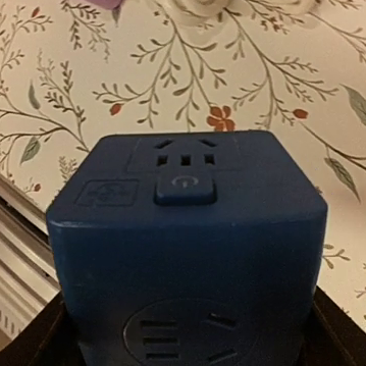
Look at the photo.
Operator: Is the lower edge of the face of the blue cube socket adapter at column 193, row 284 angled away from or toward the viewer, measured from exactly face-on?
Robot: Away
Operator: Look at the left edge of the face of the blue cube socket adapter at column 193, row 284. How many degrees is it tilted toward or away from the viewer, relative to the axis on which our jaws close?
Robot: 0°
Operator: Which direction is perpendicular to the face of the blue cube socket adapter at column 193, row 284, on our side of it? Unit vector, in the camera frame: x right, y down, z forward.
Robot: [-0.01, 0.39, -0.92]
